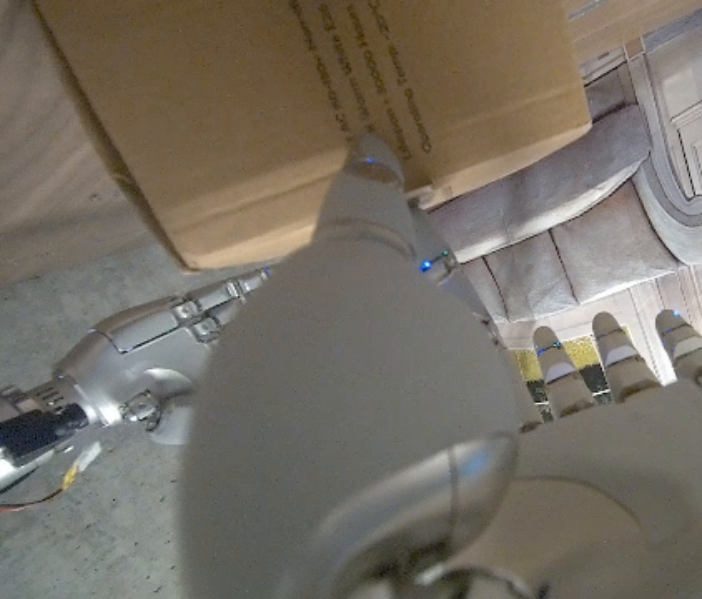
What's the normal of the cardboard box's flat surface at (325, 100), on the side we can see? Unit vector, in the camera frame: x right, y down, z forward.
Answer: x=-0.19, y=0.25, z=-0.95
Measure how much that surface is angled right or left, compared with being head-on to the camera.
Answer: left by 13 degrees
